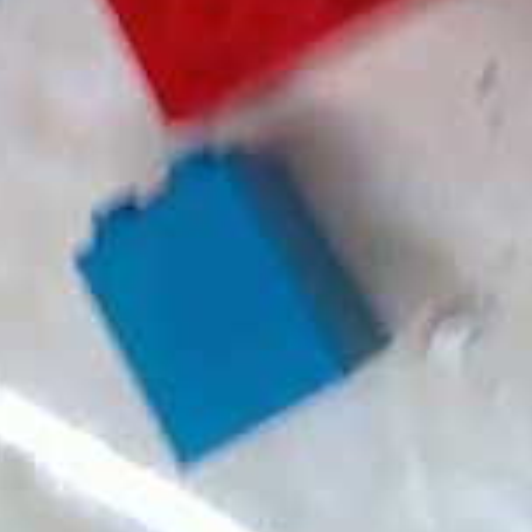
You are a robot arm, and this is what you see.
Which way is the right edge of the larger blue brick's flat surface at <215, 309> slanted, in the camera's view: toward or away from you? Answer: toward me
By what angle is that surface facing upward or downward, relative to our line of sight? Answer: 7° downward
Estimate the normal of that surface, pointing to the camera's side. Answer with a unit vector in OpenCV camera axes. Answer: x=-0.30, y=0.09, z=-0.95
